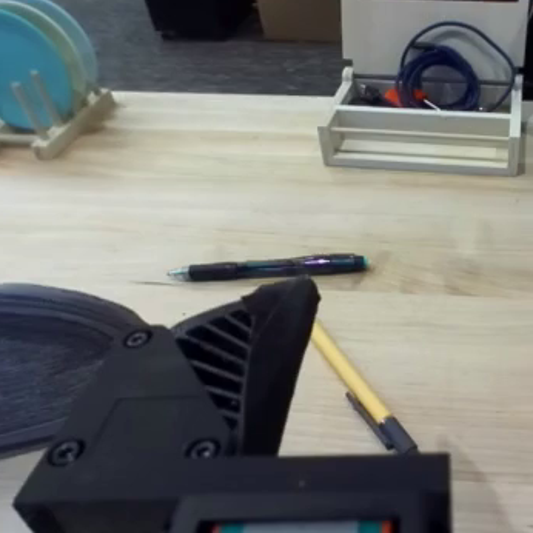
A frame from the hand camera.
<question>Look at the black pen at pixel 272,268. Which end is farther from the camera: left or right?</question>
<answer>the left end</answer>
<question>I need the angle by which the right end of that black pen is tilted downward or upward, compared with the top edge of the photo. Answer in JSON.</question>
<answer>{"direction": "up", "degrees": 4}</answer>
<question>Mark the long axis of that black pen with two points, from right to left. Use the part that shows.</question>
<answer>367,262 and 168,275</answer>
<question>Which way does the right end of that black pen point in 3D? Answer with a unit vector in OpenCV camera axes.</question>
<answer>x=0.96, y=-0.06, z=-0.26</answer>
